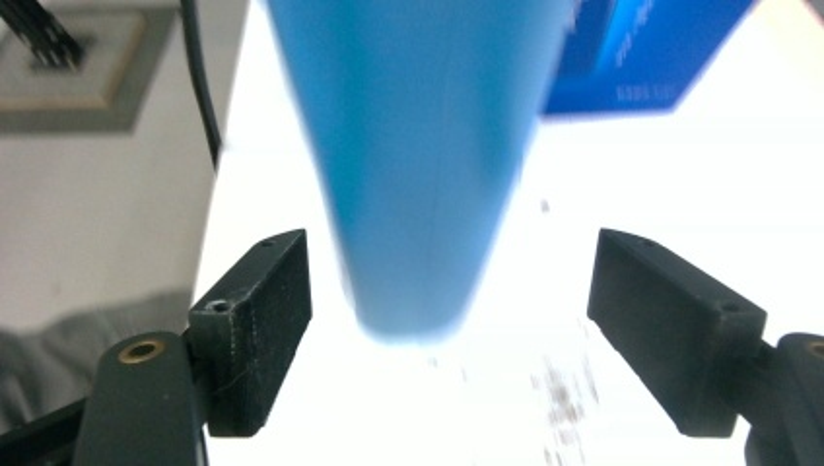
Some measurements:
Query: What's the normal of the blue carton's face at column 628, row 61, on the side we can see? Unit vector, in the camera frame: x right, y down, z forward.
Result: [0.04, 0.89, -0.45]
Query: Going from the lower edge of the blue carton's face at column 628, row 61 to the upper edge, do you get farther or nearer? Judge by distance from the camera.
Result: nearer
